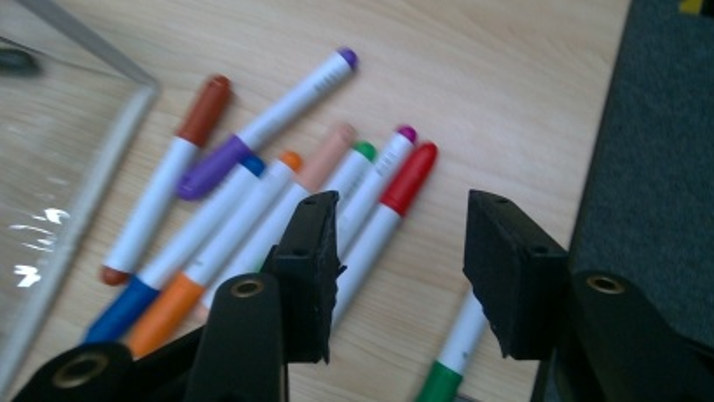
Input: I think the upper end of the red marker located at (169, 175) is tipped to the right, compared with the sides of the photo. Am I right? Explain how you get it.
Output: Ends: upper (225, 77); lower (108, 284)
Result: Yes.
